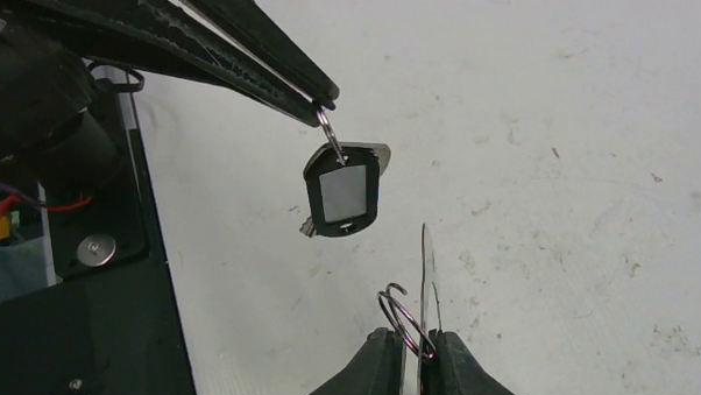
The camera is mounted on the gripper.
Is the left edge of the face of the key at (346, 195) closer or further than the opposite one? Closer.
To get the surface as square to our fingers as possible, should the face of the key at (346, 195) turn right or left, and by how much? Turn it 18° left.
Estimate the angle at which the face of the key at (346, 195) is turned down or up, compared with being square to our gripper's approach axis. 4° down.
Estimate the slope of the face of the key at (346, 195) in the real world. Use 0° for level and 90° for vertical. 78°.
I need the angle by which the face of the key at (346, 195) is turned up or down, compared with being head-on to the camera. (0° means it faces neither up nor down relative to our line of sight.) 42° down.
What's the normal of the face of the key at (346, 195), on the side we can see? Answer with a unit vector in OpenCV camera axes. x=0.21, y=0.66, z=-0.72
